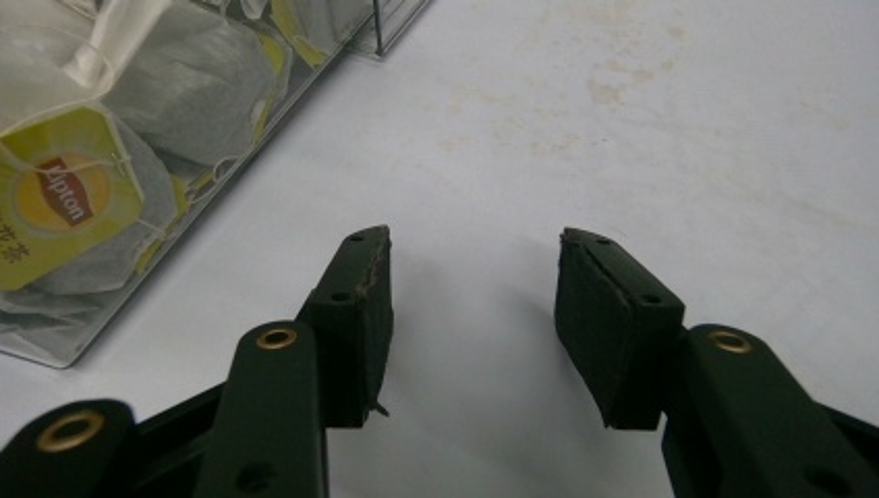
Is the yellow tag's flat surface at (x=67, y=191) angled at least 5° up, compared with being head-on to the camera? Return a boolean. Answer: False
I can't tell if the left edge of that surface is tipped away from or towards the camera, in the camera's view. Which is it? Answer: Towards.
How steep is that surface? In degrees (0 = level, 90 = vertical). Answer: 88°.
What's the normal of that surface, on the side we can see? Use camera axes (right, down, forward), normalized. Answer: x=0.89, y=0.39, z=-0.25
